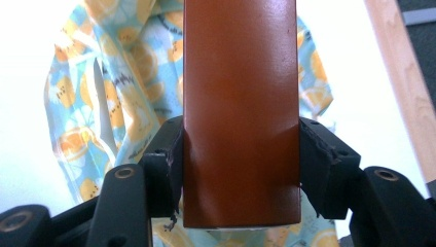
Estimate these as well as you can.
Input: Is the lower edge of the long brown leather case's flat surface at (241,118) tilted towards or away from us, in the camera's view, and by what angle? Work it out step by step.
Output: Normal (right, down, forward): (0.02, -0.08, -1.00)
Result: 6° towards
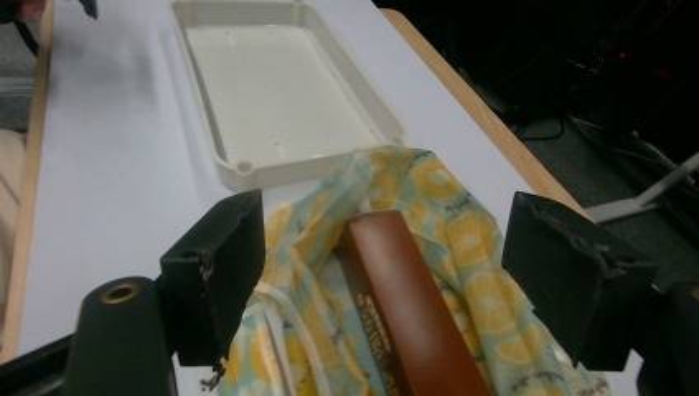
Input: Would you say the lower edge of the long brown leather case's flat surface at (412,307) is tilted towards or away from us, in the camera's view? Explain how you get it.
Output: Normal (right, down, forward): (0.19, -0.60, -0.78)
Result: Towards
